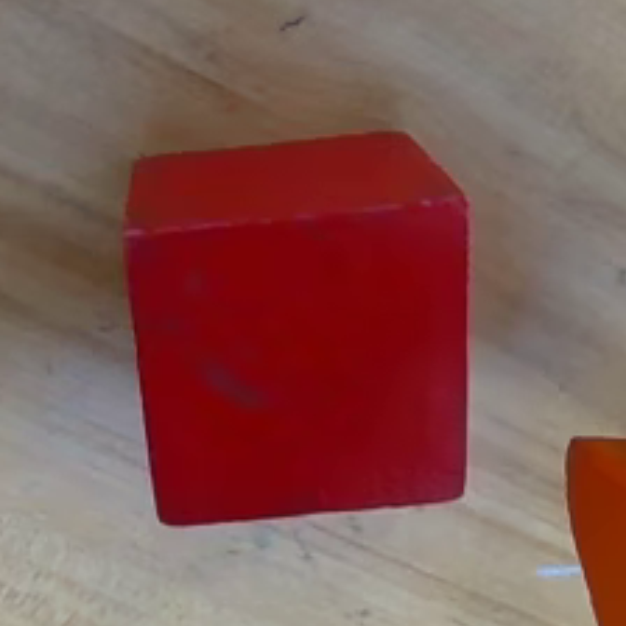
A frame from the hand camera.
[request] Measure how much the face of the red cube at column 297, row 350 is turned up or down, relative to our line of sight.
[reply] 21 degrees down
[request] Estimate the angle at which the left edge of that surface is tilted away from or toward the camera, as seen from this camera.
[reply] 6 degrees toward
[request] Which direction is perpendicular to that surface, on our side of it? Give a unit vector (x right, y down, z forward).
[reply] [0.11, 0.33, -0.94]
